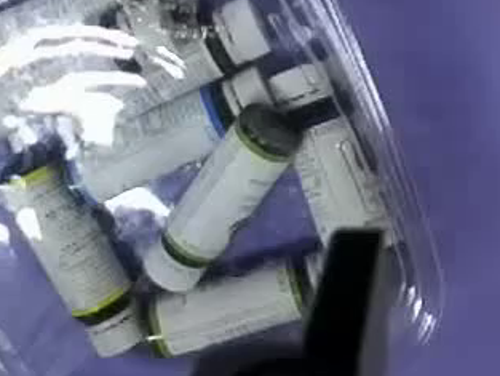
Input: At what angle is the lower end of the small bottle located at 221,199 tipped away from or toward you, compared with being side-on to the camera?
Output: 33 degrees away
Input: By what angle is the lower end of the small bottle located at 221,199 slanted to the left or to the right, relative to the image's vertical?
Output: 36 degrees left
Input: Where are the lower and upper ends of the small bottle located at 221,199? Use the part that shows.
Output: 158,286 and 282,115
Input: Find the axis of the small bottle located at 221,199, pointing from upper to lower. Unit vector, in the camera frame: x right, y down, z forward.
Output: (-0.50, 0.69, 0.52)
